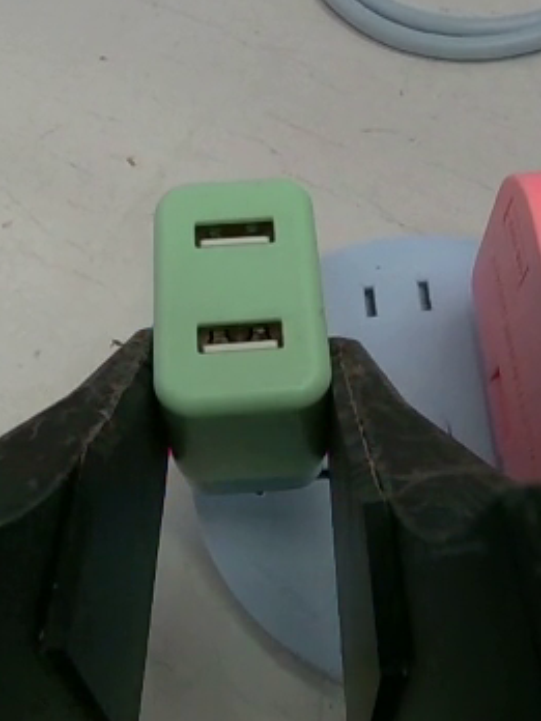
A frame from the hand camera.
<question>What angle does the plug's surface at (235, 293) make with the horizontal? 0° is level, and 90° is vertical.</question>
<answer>7°</answer>
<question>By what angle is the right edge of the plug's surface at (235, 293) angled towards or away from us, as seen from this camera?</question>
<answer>towards by 4°</answer>
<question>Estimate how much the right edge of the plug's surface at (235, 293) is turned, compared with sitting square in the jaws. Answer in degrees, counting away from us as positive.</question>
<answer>0</answer>
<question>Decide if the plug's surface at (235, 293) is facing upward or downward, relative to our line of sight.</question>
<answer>up</answer>
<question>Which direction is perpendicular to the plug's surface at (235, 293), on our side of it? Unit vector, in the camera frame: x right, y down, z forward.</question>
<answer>(-0.03, -0.38, -0.93)</answer>
